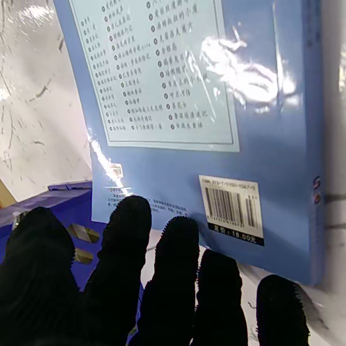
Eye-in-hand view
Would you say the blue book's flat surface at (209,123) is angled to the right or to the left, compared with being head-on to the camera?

Left

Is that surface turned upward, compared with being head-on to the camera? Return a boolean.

False

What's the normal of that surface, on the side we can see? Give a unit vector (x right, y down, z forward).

(-0.72, 0.28, -0.63)

